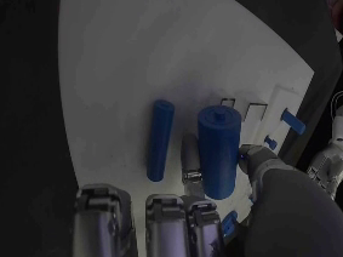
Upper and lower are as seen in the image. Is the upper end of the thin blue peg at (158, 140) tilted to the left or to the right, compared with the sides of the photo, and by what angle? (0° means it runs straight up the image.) right by 9°
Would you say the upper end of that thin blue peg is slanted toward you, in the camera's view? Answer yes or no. yes
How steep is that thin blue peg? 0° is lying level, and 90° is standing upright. 1°
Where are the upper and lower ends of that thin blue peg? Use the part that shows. (165, 100) and (153, 181)
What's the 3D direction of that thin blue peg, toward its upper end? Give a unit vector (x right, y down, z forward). (0.21, -0.89, -0.41)
